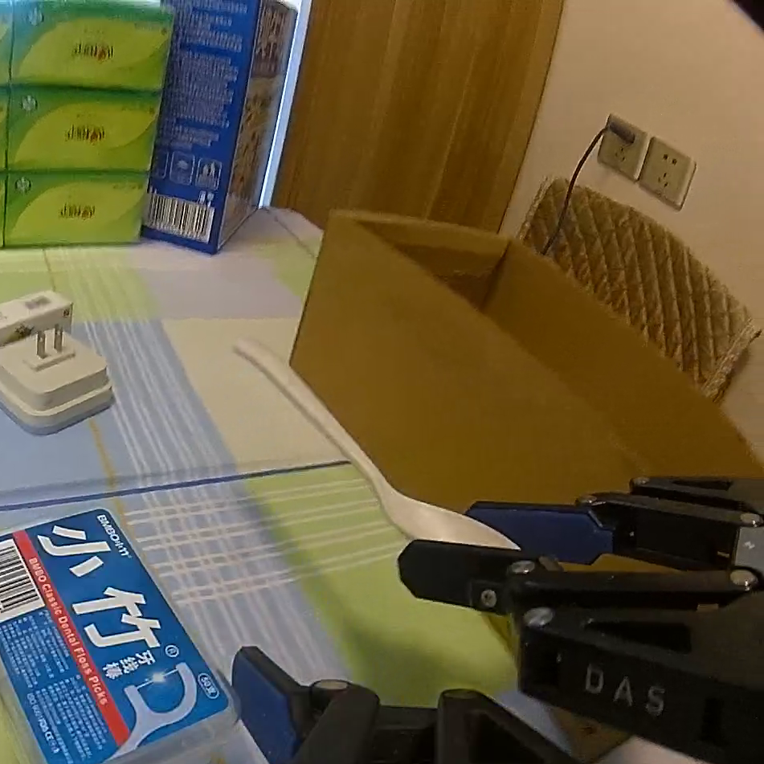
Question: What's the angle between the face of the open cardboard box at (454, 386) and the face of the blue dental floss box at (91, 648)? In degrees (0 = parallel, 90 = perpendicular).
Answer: 90°

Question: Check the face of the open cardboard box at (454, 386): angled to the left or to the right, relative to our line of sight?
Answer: left

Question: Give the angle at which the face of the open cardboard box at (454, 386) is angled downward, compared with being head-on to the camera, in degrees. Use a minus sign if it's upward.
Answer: 7

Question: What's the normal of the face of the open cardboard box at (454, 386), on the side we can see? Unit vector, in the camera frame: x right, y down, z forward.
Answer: x=-0.73, y=0.10, z=-0.68

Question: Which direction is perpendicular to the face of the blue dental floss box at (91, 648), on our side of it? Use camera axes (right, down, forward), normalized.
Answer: x=0.33, y=-0.82, z=-0.47

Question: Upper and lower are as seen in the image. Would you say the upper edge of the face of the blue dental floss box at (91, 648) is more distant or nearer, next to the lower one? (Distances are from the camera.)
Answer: more distant

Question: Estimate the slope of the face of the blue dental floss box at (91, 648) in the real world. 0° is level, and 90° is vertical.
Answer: 3°

